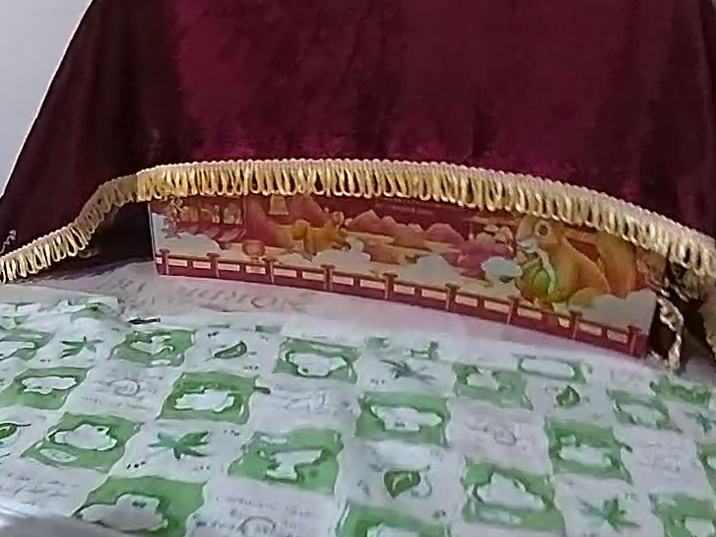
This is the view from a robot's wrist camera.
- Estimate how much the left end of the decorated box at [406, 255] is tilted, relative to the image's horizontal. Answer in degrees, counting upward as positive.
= 8
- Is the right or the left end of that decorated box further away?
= the left end
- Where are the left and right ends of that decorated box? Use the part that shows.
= [148, 236] and [658, 308]
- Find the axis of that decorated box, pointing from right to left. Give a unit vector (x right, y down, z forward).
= [-0.98, -0.10, 0.19]
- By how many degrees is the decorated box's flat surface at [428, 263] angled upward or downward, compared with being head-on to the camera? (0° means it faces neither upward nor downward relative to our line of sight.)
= 17 degrees downward
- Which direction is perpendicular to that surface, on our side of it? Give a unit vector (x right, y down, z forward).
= [-0.22, 0.30, -0.93]
